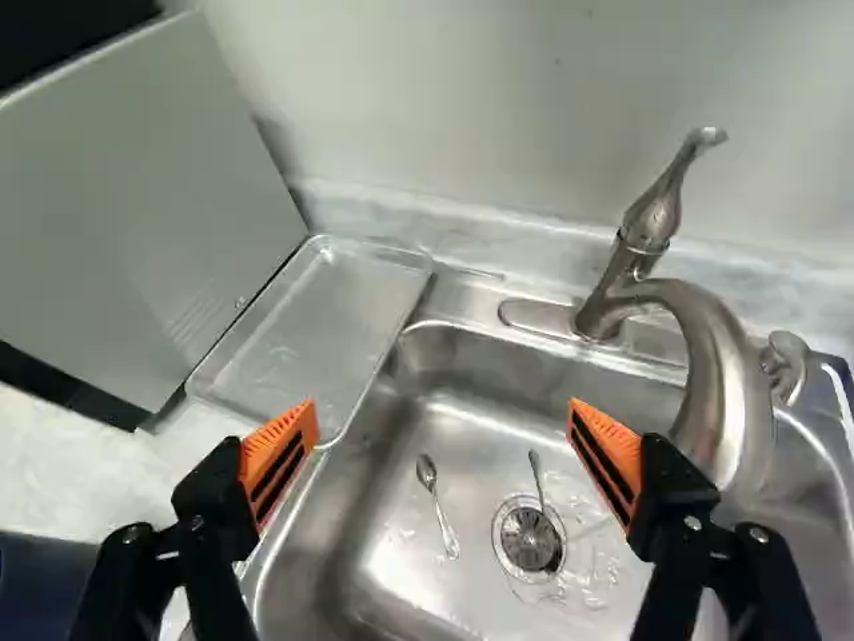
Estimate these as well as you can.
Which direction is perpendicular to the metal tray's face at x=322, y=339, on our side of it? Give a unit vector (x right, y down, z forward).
(-0.09, -0.59, -0.81)
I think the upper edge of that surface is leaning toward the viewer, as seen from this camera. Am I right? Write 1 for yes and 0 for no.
0
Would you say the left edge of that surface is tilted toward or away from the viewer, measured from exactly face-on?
away from the viewer
